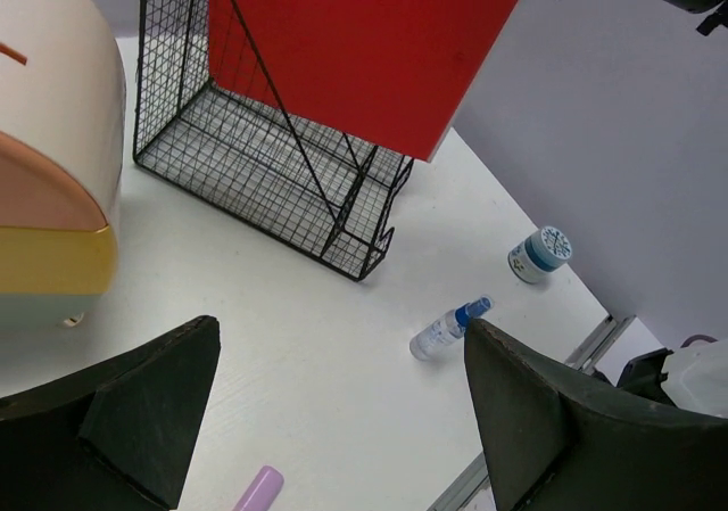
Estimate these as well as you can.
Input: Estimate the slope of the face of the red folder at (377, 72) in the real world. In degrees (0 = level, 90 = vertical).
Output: 89 deg
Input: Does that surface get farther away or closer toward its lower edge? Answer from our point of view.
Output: farther away
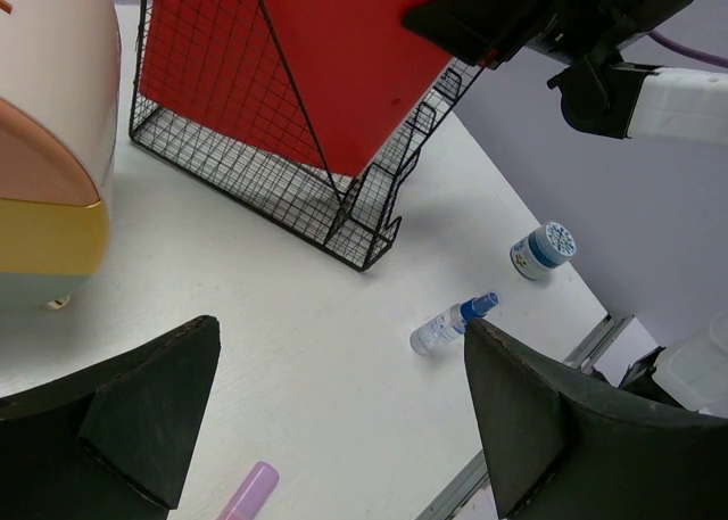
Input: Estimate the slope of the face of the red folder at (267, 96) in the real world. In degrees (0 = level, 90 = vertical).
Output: 90 deg
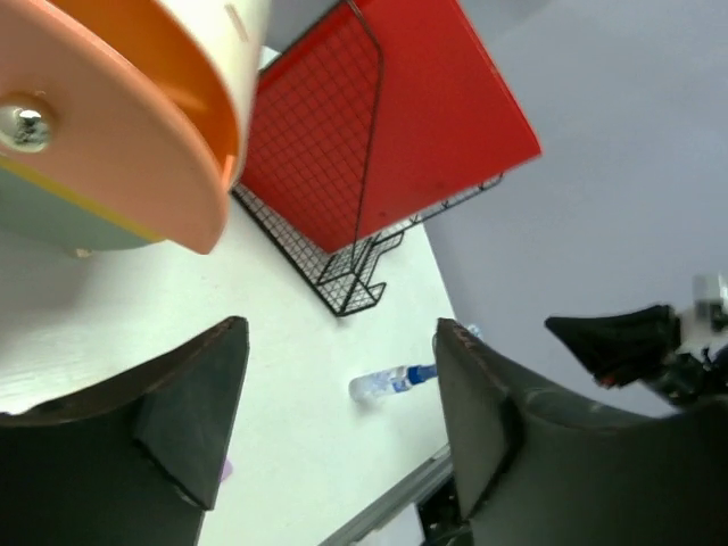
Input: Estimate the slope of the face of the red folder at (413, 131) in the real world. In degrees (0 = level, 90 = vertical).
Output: 90 deg
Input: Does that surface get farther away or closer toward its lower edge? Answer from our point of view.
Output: farther away
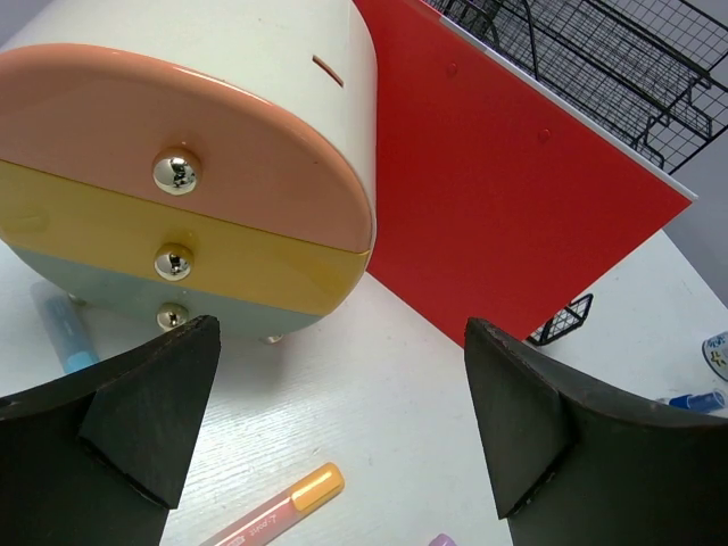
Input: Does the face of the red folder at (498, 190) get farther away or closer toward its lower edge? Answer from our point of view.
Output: farther away
